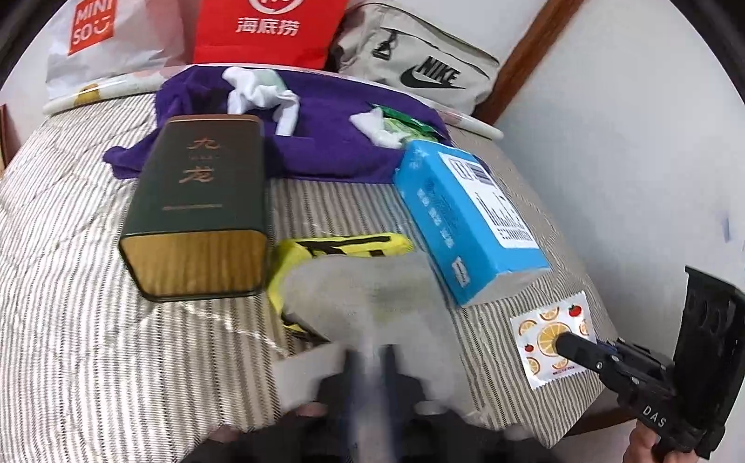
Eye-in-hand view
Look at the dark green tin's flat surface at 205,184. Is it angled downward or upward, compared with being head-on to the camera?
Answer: up
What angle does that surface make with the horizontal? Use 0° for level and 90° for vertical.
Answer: 1 degree
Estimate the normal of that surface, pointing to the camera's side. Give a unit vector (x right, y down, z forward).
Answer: (0.36, -0.65, -0.67)
